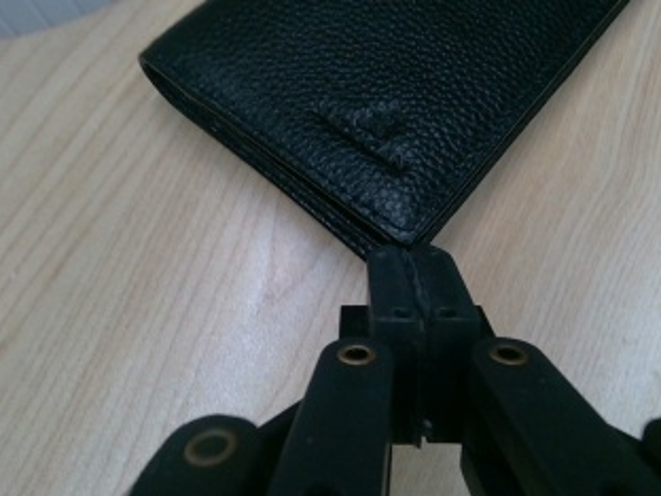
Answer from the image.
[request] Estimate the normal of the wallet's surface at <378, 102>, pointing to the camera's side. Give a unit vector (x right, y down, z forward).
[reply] (0.00, -0.31, -0.95)
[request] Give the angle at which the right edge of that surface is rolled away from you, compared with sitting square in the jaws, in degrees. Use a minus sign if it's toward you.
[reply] 3
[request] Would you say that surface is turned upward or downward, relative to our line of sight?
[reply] Up
